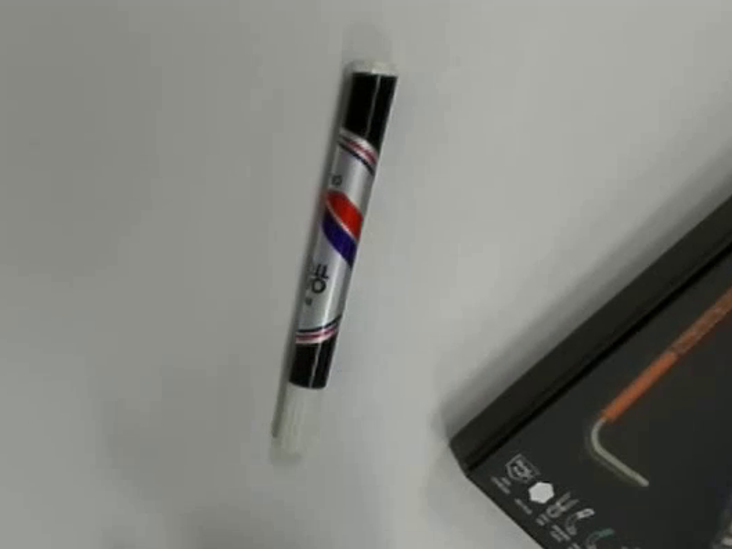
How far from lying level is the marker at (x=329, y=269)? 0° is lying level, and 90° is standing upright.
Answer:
1 deg
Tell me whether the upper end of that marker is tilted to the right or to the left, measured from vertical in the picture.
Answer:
right
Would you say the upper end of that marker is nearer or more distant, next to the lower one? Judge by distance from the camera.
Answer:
nearer
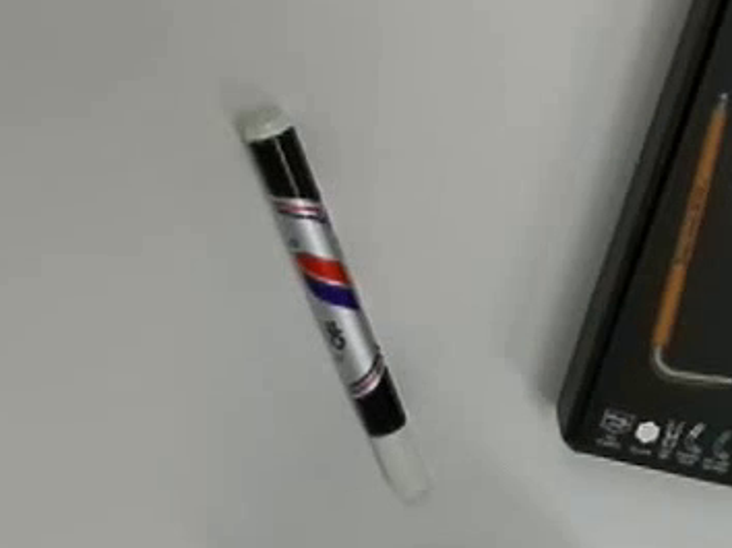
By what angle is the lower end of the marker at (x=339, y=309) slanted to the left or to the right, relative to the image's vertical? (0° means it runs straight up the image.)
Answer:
right by 22 deg
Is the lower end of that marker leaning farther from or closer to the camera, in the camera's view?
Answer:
farther
